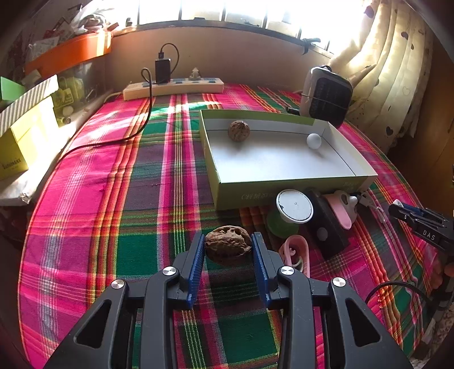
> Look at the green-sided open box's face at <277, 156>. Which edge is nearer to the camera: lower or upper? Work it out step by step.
Normal (right, down, forward): (0.13, -0.67, -0.74)
Result: Lower.
